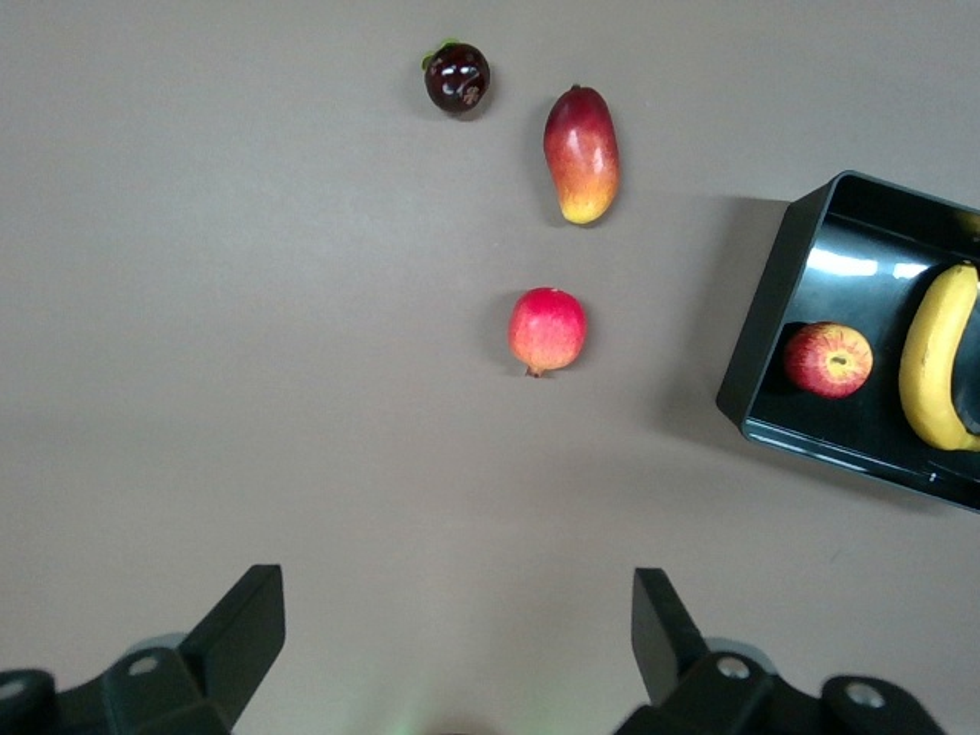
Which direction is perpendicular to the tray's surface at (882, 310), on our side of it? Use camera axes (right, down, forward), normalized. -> (-0.04, 0.13, -0.99)
